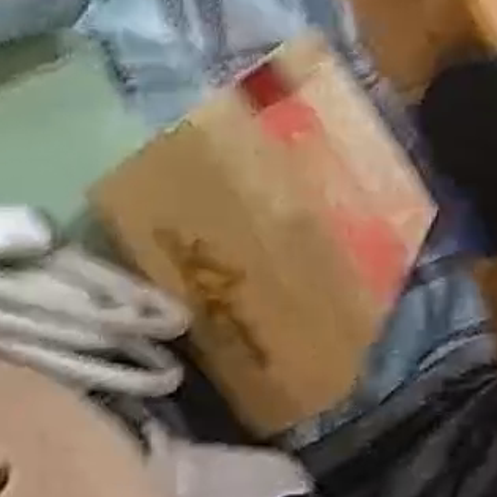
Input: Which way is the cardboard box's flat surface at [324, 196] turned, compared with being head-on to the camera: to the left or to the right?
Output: To the right
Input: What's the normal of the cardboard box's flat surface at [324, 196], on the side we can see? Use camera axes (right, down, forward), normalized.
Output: [0.71, -0.42, -0.56]
